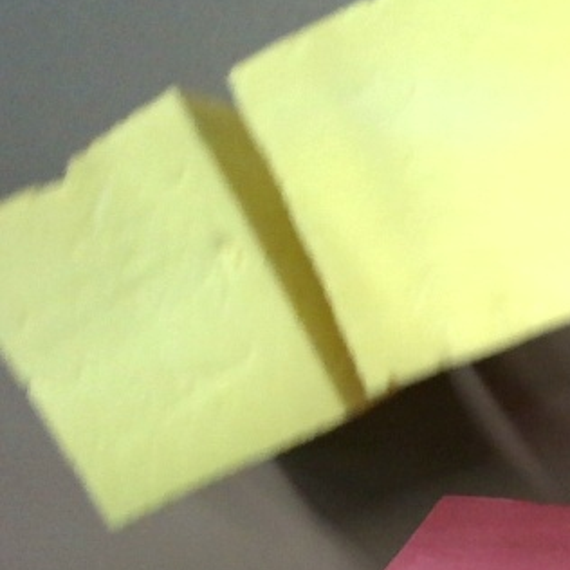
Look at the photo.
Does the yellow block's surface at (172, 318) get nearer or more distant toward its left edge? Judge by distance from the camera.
More distant
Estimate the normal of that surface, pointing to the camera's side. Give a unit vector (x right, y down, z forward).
(-0.47, 0.07, -0.88)
